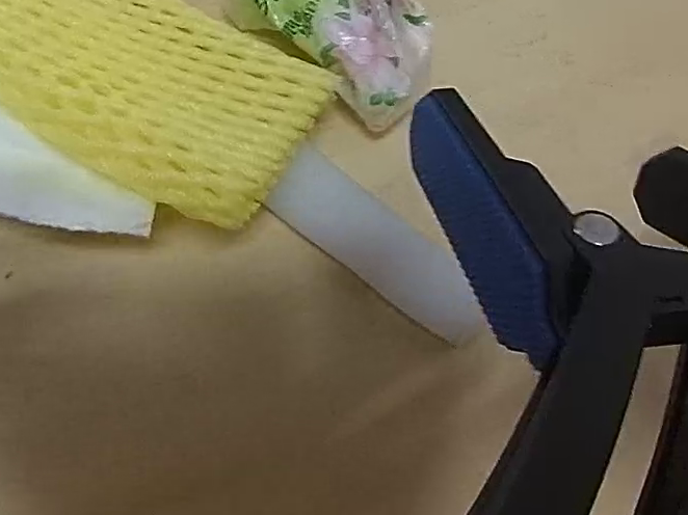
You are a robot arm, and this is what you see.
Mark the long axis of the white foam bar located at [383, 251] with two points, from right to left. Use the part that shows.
[484, 330] and [282, 168]

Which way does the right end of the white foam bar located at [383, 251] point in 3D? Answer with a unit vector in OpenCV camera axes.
x=0.75, y=0.65, z=0.10

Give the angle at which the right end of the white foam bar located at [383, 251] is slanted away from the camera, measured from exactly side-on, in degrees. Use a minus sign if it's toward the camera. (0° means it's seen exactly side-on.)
9

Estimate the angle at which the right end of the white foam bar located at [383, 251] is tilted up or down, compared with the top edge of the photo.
39° down

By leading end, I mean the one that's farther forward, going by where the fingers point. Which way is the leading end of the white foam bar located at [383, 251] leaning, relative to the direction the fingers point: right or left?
left

